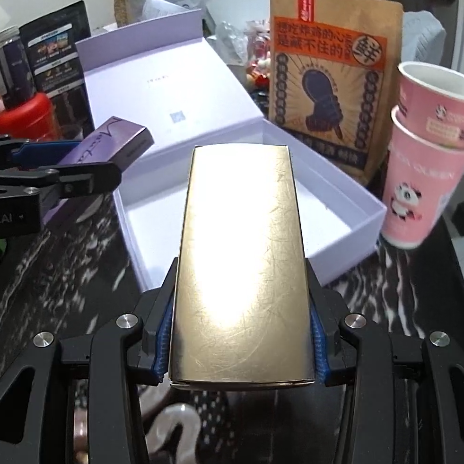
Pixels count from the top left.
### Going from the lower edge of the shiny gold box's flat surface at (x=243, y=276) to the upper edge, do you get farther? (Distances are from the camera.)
Yes.

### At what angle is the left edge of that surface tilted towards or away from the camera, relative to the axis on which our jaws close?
0 degrees.

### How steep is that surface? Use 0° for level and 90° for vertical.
13 degrees.

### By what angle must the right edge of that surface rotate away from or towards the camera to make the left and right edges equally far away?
0 degrees.

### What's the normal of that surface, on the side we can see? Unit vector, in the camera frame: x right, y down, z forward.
[-0.03, -0.48, -0.87]

